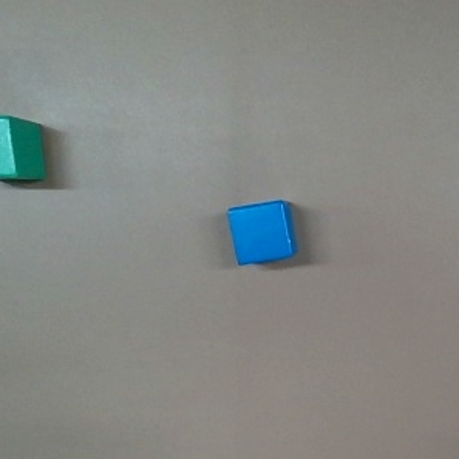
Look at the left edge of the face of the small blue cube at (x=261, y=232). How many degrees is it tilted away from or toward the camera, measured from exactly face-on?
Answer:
11 deg away from the camera
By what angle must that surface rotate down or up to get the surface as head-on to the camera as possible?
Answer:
turn it 1 deg up
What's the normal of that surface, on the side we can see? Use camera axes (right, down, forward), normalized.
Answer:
[-0.23, 0.02, -0.97]
